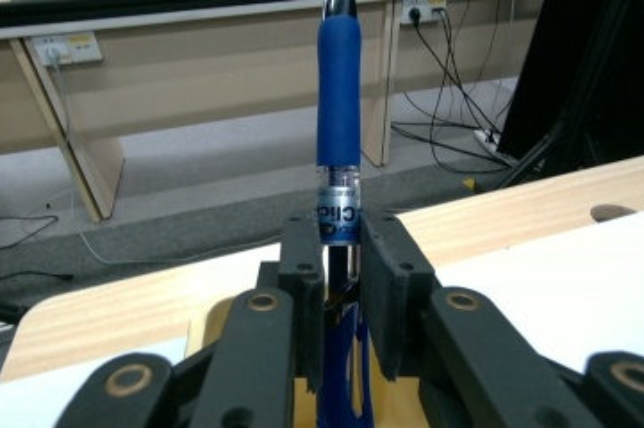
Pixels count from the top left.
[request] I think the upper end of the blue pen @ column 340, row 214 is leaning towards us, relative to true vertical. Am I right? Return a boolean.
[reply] false
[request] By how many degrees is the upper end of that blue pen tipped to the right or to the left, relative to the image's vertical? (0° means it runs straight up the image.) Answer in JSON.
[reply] {"direction": "left", "degrees": 1}
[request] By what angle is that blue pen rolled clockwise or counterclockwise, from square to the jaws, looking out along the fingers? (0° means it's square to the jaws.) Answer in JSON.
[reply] {"direction": "CCW", "degrees": 1}
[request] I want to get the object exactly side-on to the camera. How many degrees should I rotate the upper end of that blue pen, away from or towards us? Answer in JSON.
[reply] {"turn": "away", "degrees": 4}
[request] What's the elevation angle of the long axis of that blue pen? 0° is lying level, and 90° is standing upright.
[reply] 56°
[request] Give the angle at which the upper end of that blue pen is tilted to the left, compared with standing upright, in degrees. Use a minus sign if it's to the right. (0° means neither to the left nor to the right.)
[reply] -4
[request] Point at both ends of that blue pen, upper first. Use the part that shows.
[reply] column 337, row 0 and column 344, row 427
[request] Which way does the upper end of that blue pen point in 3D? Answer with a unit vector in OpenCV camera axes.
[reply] (-0.02, -1.00, -0.05)
